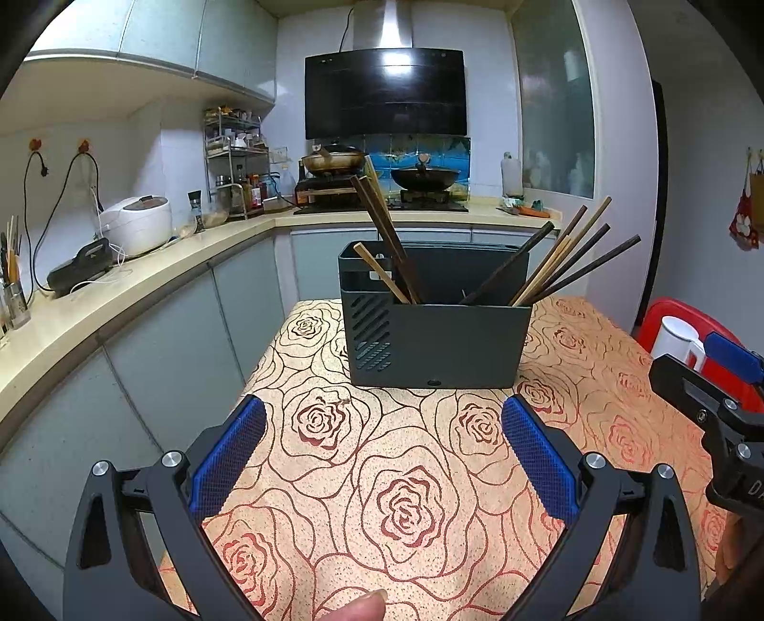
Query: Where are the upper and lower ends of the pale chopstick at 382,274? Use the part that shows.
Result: 355,243 and 407,304
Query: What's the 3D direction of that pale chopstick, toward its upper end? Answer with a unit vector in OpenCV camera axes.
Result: [-0.58, -0.63, -0.51]
